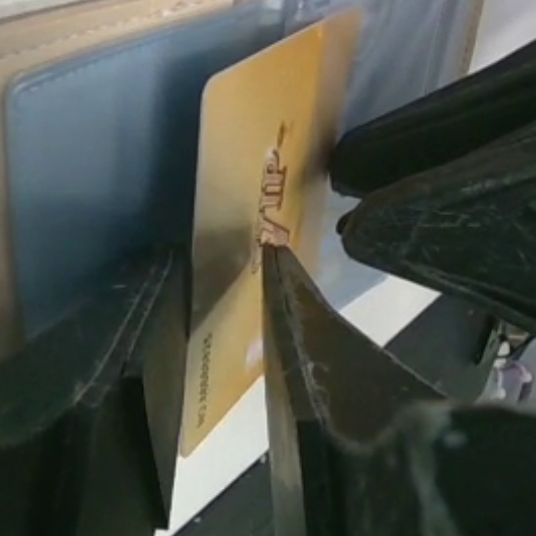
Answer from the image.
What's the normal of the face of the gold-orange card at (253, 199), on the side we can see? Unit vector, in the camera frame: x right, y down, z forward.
(0.82, 0.40, -0.40)
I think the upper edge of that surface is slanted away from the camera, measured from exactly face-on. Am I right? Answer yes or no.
no
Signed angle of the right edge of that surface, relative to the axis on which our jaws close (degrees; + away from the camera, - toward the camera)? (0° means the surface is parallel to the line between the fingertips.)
55
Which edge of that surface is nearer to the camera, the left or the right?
the left edge
